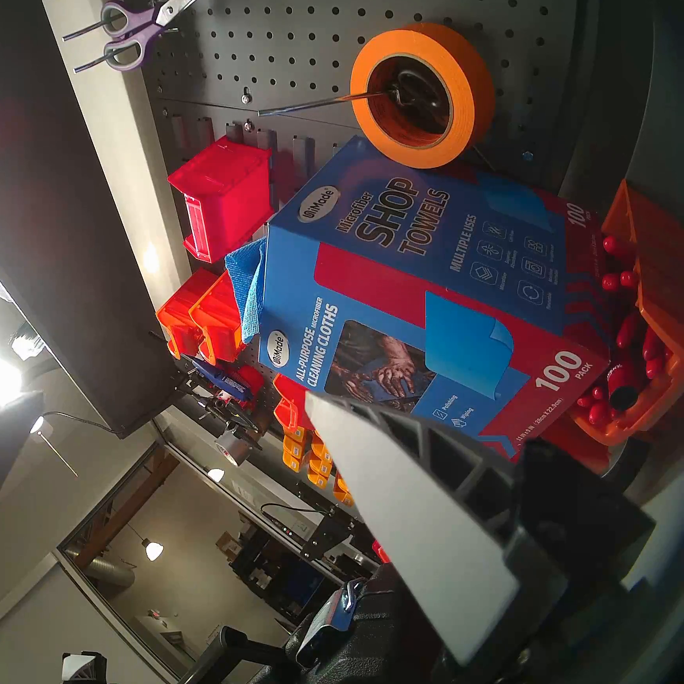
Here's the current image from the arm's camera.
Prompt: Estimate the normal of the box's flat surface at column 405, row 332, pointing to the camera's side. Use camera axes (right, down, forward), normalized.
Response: (-0.39, 0.66, -0.65)

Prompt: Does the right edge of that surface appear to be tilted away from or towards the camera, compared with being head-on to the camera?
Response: towards

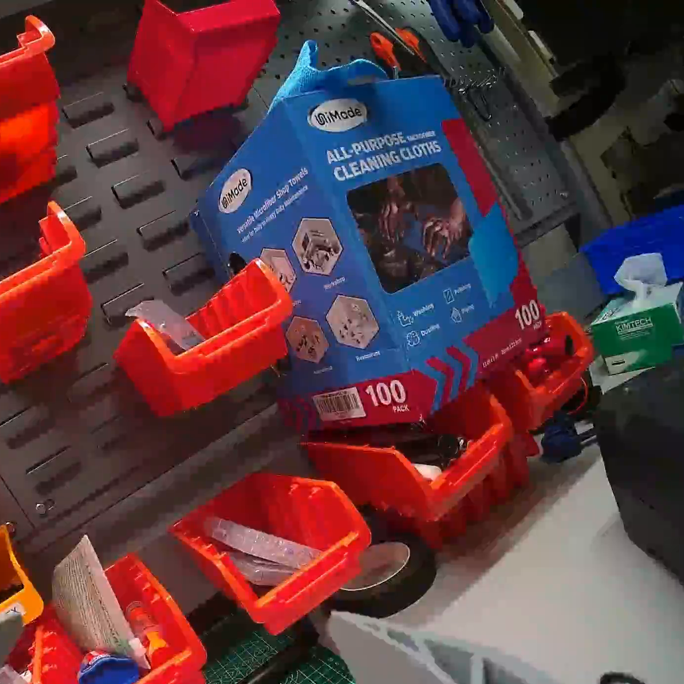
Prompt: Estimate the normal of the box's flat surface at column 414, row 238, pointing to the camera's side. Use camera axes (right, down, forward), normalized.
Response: (0.60, -0.19, -0.77)

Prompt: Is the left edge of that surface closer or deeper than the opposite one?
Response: closer

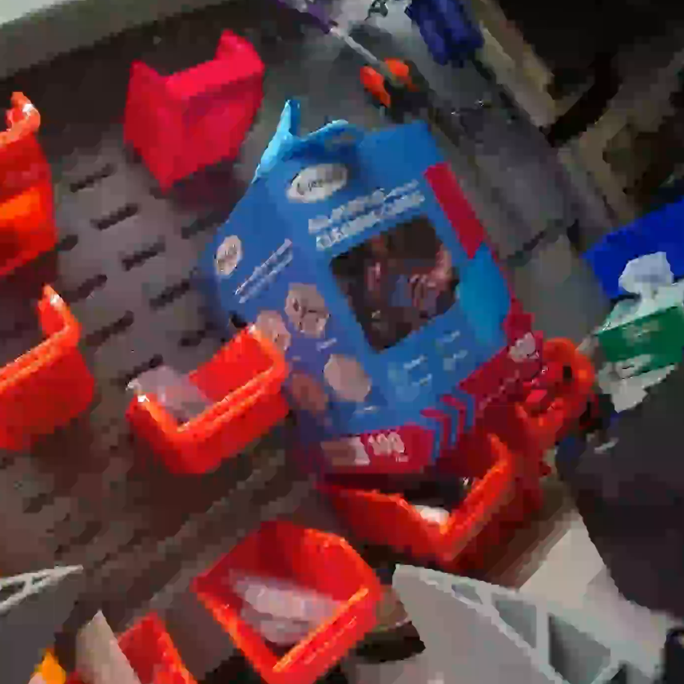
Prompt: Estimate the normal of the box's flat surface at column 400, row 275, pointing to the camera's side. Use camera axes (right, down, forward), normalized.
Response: (0.55, -0.24, -0.80)

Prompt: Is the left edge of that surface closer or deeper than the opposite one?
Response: closer

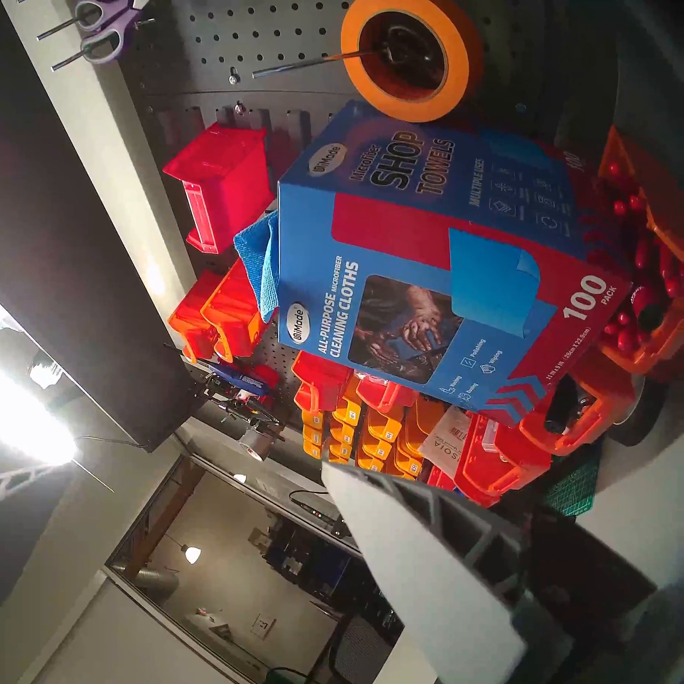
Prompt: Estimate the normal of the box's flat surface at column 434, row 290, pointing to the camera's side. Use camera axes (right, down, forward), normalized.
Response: (-0.32, 0.69, -0.65)

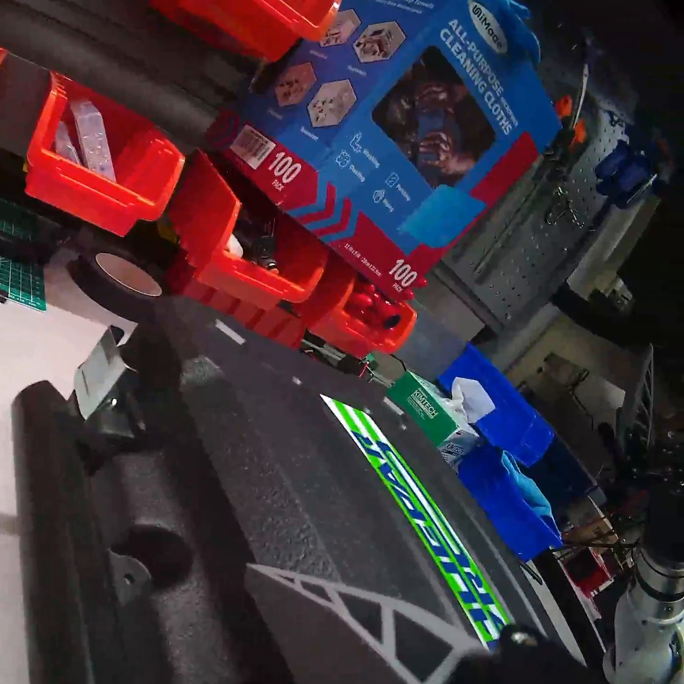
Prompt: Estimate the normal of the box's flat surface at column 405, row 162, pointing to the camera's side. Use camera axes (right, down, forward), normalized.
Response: (0.46, 0.64, -0.62)

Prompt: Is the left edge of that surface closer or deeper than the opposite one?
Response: closer

